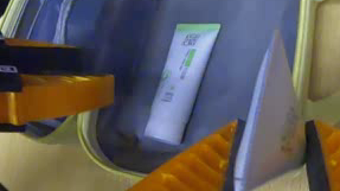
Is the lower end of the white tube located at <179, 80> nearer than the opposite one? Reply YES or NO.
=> YES
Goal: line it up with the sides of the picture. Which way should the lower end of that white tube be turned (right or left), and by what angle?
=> turn it right by 17°
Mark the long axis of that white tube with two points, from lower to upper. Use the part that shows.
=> <161, 142> and <199, 18>
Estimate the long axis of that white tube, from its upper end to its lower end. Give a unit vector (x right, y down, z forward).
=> x=-0.26, y=0.93, z=-0.26
